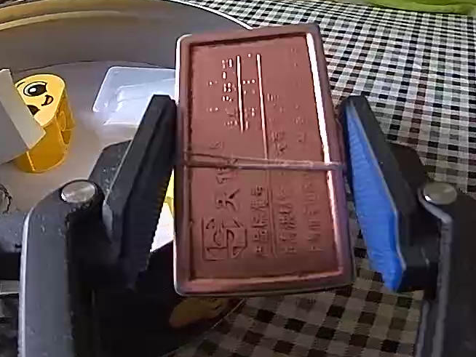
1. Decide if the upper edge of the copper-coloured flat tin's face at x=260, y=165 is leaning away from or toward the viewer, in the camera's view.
away
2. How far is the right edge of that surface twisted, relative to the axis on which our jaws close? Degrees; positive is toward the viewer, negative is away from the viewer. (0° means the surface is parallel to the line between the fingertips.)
5
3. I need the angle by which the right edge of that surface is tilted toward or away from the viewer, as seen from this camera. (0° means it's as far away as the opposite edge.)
4° toward
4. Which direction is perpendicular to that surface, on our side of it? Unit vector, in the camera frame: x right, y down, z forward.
(-0.12, -0.26, -0.96)
